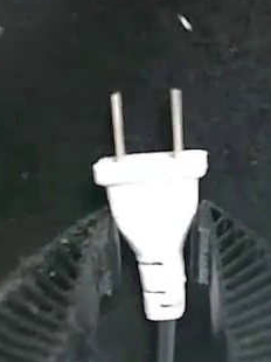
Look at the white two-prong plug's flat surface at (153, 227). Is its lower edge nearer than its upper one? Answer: no
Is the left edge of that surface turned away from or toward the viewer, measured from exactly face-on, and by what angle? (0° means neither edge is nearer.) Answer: 0 deg
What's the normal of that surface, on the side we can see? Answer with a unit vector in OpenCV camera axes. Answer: [-0.03, 0.21, -0.98]
